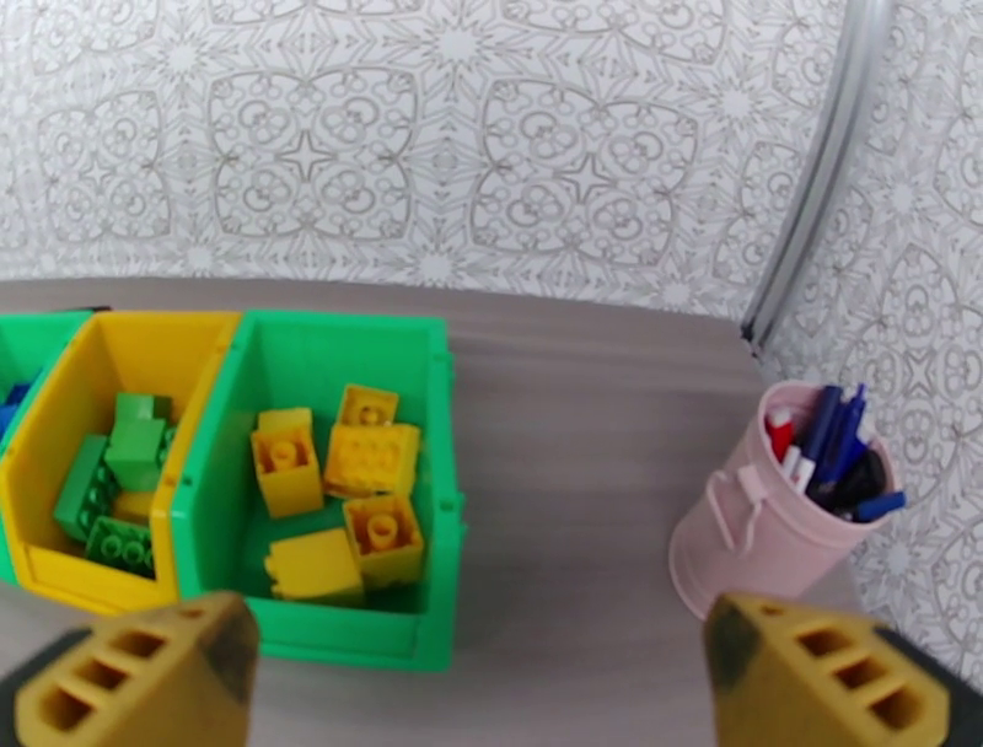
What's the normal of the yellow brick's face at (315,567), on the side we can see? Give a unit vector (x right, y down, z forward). [0.17, -0.71, -0.68]
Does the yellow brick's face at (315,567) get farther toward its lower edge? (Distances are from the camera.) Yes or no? No.
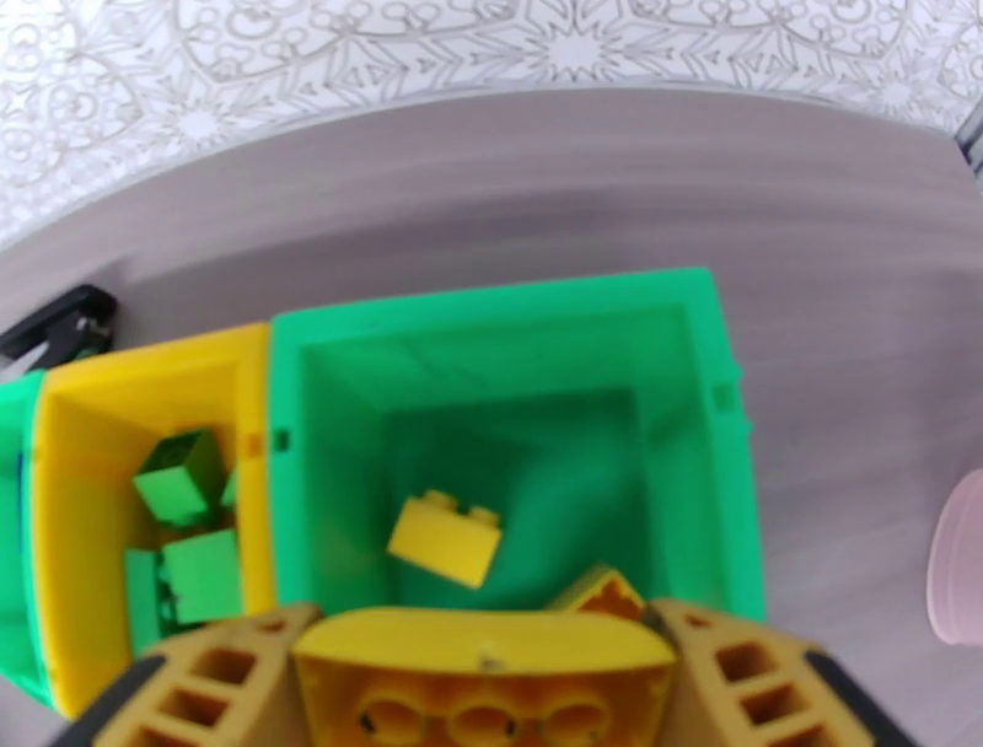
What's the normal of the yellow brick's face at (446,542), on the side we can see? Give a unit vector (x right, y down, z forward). [-0.11, -0.27, -0.96]
